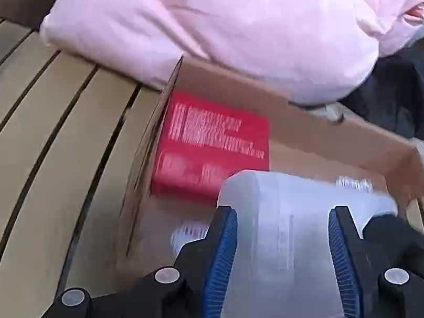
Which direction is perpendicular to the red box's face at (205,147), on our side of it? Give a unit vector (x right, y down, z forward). x=0.29, y=-0.55, z=-0.79
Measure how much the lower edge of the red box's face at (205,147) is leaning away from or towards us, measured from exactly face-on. 37° towards us
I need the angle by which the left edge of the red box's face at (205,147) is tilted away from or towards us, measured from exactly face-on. 19° towards us
